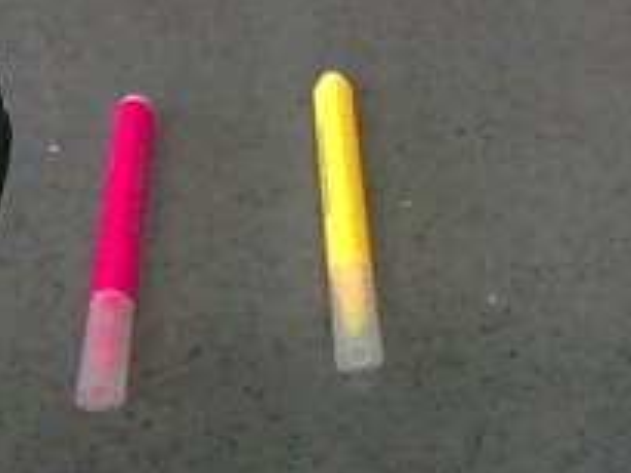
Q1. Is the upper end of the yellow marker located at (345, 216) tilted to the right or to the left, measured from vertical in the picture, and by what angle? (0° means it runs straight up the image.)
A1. To the left by 5 degrees.

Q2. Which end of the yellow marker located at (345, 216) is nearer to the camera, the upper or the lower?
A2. The lower end.

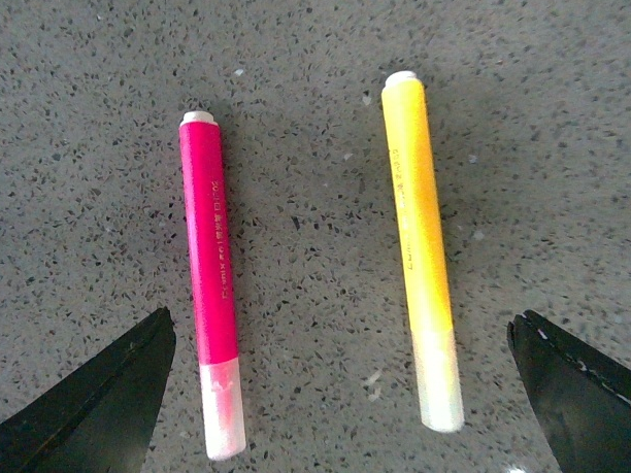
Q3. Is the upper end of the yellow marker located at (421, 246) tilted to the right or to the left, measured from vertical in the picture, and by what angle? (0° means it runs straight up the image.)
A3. To the left by 6 degrees.

